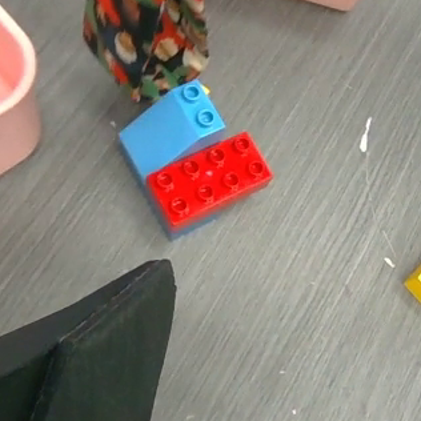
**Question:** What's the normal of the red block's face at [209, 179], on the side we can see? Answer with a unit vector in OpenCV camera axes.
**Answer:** x=0.12, y=-0.24, z=-0.96

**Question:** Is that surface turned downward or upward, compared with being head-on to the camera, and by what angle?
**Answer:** 17 degrees upward

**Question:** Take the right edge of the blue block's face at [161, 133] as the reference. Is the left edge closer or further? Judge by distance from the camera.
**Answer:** Further

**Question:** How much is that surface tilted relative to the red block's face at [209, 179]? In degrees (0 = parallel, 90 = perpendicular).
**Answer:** 43 degrees

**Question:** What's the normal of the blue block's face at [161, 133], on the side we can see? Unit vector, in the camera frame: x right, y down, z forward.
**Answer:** x=-0.53, y=0.10, z=-0.84

